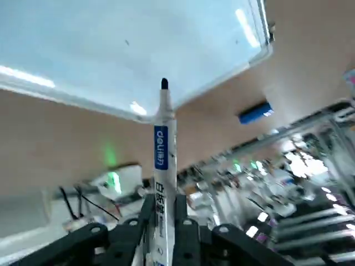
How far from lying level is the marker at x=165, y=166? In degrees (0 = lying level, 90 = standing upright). 65 degrees
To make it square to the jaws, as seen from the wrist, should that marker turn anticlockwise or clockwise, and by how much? 0 degrees
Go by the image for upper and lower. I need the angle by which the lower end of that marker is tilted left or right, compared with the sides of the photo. 0 degrees
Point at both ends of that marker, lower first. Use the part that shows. x=165, y=265 and x=165, y=78
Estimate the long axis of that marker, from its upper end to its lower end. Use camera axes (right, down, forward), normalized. [0.00, 1.00, -0.03]
